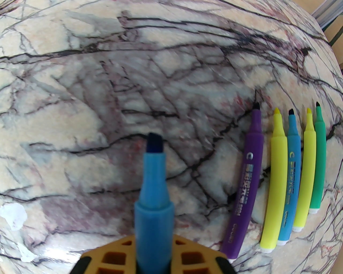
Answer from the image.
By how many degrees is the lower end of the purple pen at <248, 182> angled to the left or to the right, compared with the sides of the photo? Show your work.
Ends: lower <226, 258>; upper <256, 102>
Result: 11 deg left
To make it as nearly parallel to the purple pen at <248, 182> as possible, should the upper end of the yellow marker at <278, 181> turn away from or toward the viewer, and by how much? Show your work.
Ends: upper <276, 107>; lower <266, 252>
Axis, lower to upper (right, down, forward): x=0.06, y=-0.98, z=0.18
Other ends: upper <256, 102>; lower <226, 258>
Other axis, lower to upper: x=0.20, y=-0.96, z=0.20
Result: Turn it 6 deg away from the viewer
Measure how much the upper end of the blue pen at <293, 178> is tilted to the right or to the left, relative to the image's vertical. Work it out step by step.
Ends: upper <290, 109>; lower <282, 245>
Result: 4 deg right
